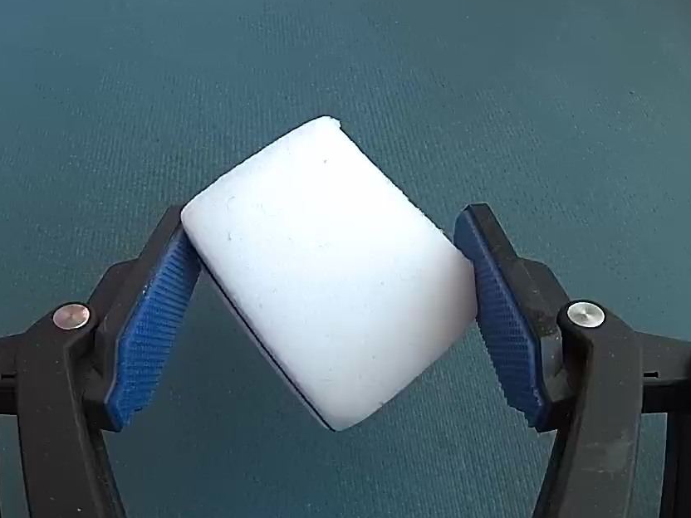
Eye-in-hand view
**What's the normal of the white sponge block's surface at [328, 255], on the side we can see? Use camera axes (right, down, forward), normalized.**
[0.18, -0.30, -0.94]

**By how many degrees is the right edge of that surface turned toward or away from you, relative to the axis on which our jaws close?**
Away from me by 8°

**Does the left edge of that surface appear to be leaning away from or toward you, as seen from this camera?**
Toward me

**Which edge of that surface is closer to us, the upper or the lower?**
The lower edge

